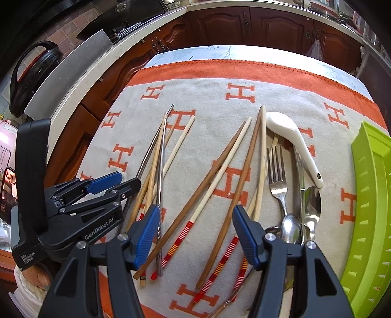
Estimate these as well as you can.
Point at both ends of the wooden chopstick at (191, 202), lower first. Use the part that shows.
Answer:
(134, 278) and (245, 122)
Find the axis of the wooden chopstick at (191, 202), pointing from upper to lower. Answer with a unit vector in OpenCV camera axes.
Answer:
x=-0.57, y=0.79, z=-0.23
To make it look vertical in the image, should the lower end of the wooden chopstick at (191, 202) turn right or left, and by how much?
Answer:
Turn it 35° right
